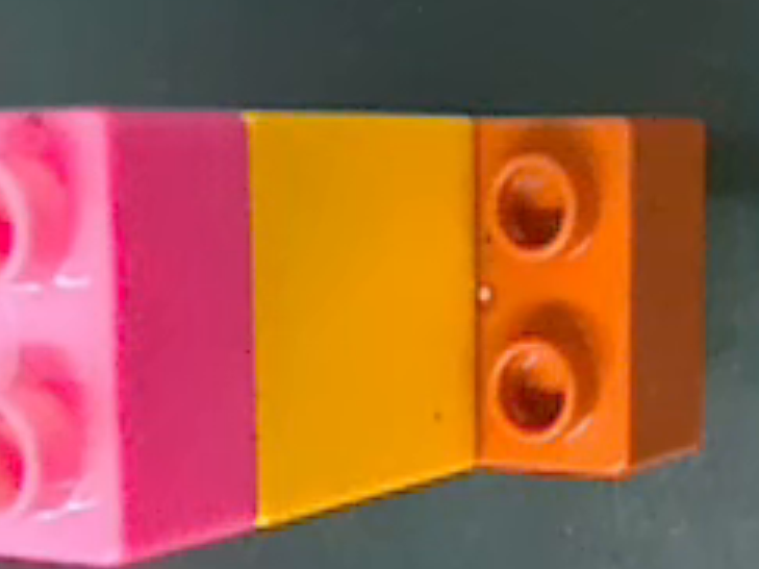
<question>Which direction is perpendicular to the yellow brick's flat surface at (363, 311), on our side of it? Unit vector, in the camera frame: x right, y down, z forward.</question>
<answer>(0.86, 0.00, -0.52)</answer>
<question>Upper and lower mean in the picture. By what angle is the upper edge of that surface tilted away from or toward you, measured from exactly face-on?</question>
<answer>Toward by 1 deg.</answer>
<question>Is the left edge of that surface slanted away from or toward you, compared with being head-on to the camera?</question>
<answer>Toward.</answer>
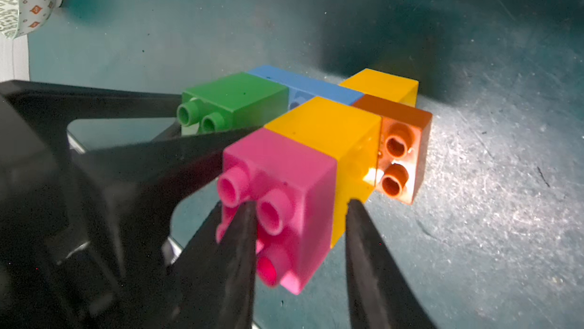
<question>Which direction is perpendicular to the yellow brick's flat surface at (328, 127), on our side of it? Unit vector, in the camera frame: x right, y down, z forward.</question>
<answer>(0.06, -0.82, -0.57)</answer>
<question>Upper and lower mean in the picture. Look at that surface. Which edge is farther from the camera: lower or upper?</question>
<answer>Upper.</answer>
